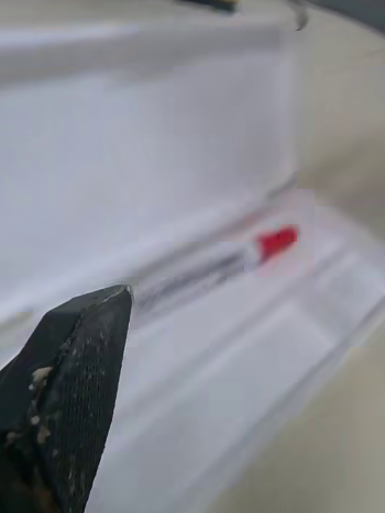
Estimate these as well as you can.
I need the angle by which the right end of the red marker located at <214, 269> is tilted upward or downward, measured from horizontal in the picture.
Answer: up by 24 deg
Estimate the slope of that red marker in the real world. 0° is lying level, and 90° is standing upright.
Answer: 1 deg
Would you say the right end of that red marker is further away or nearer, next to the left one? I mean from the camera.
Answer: further away
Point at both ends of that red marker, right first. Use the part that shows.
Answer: <298, 232> and <129, 308>
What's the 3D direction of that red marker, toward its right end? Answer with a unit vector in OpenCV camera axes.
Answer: x=0.79, y=-0.33, z=0.52
